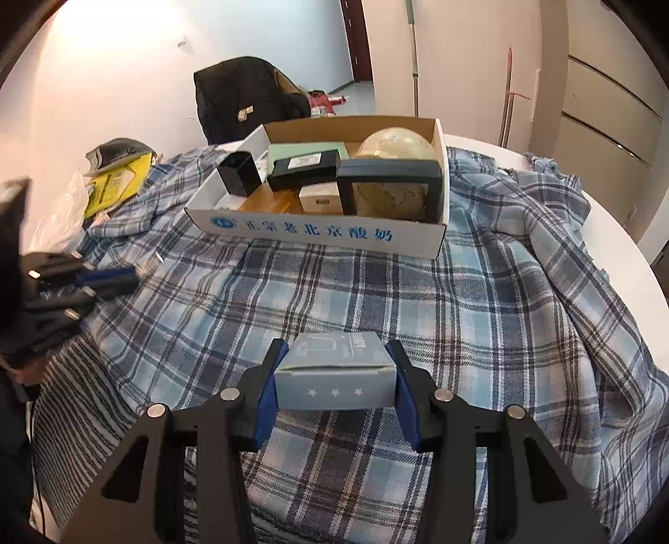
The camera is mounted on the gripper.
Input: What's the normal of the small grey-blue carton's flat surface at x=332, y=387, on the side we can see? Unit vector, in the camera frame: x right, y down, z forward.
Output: [-0.03, 0.03, -1.00]
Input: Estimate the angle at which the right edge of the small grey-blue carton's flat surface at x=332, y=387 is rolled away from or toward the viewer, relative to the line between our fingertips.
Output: Toward the viewer by 2°.
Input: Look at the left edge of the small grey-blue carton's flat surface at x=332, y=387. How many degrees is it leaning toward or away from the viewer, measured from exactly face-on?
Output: Away from the viewer by 2°.
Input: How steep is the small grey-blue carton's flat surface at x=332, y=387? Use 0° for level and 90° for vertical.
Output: 39°.
